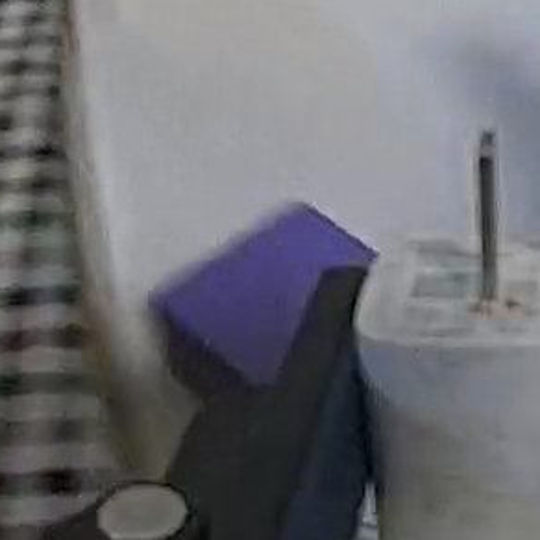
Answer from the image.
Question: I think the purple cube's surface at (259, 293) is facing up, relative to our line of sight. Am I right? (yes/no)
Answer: yes

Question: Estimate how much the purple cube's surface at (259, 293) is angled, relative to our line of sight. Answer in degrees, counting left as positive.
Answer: 7

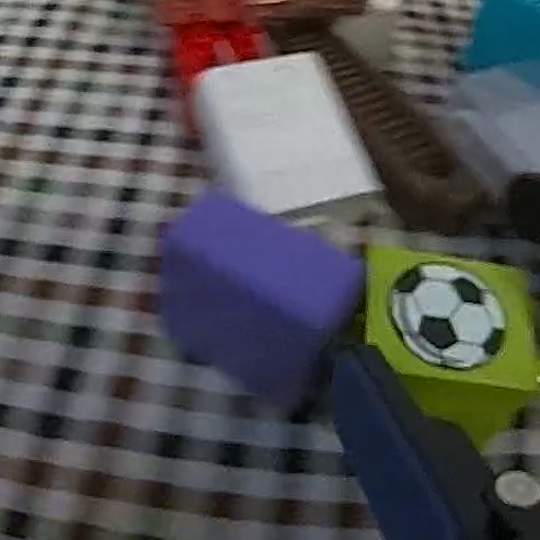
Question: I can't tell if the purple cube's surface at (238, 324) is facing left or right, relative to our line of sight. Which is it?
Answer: left

